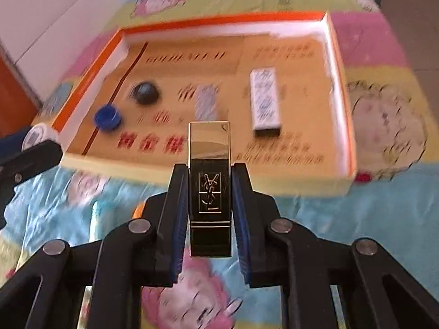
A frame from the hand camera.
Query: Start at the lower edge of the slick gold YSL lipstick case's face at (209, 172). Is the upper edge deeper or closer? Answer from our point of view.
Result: deeper
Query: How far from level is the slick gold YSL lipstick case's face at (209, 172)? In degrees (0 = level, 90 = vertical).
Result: 16°
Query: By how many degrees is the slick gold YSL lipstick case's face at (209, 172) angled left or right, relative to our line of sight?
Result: 5° left
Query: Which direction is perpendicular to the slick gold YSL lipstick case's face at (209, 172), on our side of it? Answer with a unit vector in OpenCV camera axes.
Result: [-0.05, -0.30, -0.95]
